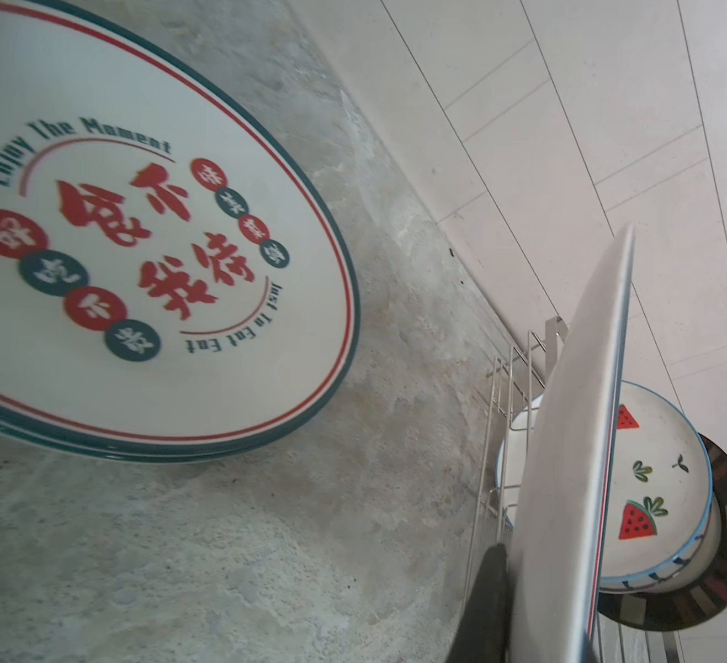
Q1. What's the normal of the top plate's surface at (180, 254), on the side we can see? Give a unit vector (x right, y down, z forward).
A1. (0.66, -0.35, -0.67)

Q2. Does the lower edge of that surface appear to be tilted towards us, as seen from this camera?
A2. yes

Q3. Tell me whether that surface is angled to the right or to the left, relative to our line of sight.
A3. right

